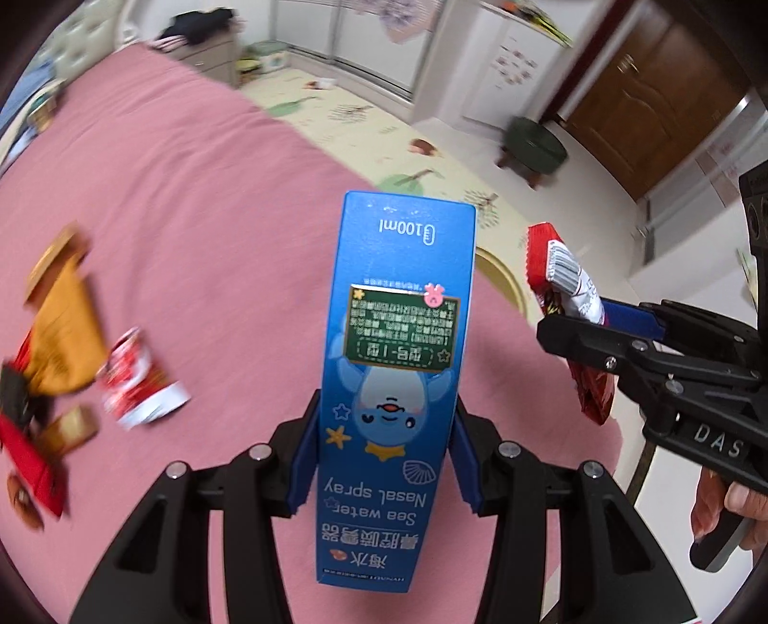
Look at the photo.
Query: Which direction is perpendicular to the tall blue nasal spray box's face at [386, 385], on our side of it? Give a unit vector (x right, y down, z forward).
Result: [-0.02, -0.01, -1.00]
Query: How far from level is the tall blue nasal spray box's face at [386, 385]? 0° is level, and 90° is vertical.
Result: 25 degrees
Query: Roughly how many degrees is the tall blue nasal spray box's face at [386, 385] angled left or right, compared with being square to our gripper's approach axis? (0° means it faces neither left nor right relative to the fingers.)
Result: 2 degrees left
